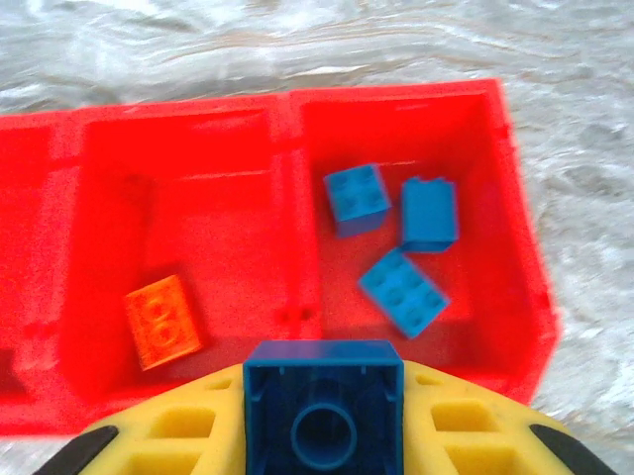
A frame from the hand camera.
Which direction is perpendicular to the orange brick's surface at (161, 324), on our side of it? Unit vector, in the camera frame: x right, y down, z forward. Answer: [0.06, -0.28, -0.96]
